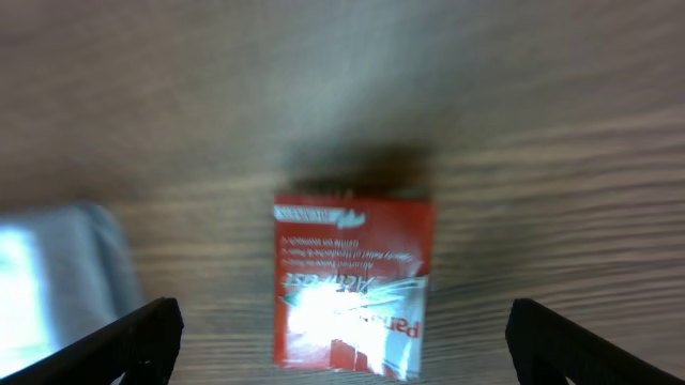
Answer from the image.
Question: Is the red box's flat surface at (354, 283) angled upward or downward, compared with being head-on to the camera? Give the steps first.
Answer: Normal (right, down, forward): [-0.06, 0.12, -0.99]
Result: down

